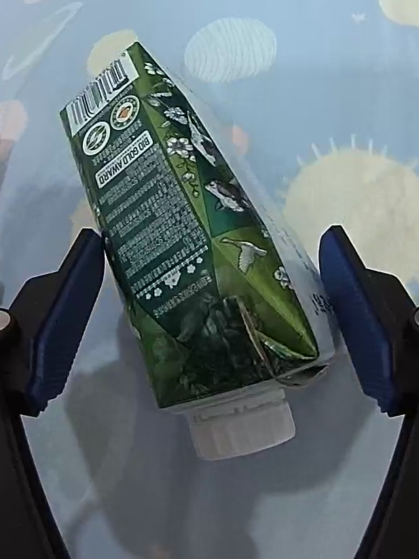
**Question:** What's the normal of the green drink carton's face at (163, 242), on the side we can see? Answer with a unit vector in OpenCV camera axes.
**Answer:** x=-0.50, y=-0.08, z=-0.86

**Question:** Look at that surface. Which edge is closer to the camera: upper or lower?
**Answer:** the lower edge

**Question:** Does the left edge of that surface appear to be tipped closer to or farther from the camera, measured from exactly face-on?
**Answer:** farther from the camera

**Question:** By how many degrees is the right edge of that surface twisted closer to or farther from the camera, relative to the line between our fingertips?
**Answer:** 30° closer to the camera

